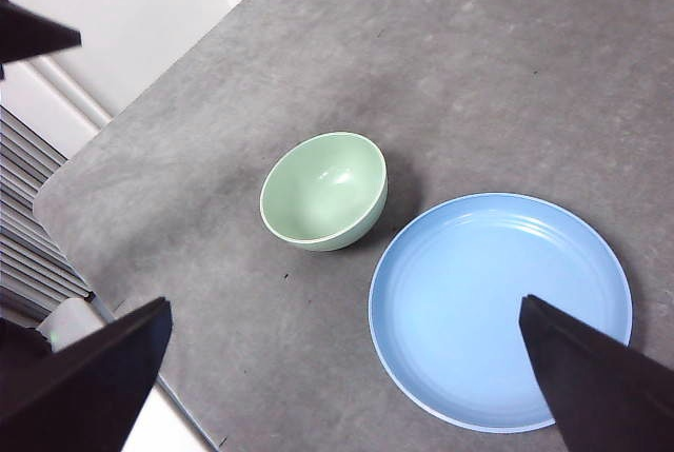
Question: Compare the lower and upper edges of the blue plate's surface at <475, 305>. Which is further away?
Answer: upper

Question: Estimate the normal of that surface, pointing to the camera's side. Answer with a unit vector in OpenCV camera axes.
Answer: [-0.28, -0.50, -0.82]

